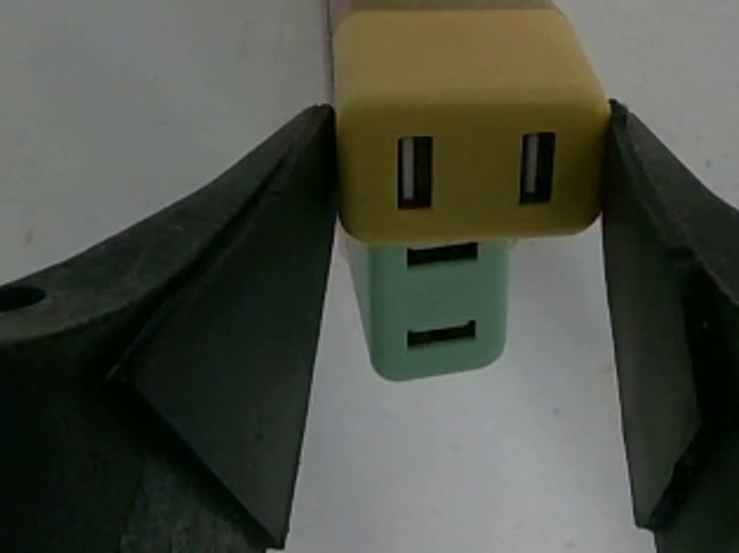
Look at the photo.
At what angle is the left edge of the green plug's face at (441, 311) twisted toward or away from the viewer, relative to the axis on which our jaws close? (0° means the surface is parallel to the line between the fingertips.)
15 degrees toward the viewer

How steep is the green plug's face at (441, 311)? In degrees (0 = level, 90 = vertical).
1 degree

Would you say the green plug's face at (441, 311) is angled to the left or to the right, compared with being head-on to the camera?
To the right

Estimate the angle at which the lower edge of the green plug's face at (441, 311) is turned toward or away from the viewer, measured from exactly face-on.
40 degrees away from the viewer

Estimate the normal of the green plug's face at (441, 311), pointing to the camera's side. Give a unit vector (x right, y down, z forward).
[0.13, 0.61, -0.78]

